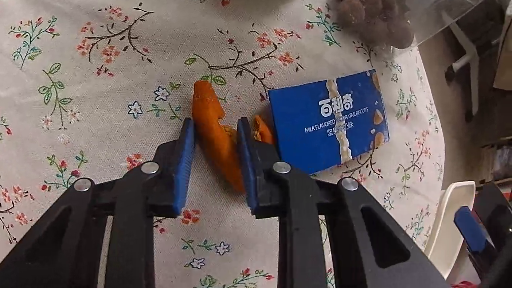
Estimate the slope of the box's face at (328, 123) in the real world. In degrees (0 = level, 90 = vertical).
4°.
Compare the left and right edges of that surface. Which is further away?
Right.
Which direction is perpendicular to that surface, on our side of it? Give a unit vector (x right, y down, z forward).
(0.27, 0.05, -0.96)
